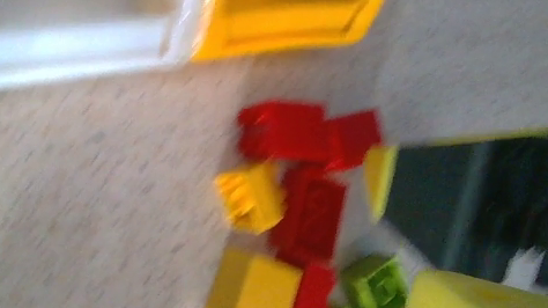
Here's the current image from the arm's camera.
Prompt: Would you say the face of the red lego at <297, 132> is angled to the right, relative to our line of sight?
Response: yes

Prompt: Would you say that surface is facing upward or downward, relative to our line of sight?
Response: upward

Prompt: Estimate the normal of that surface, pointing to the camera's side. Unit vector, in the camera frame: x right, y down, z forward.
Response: (0.56, -0.09, -0.82)

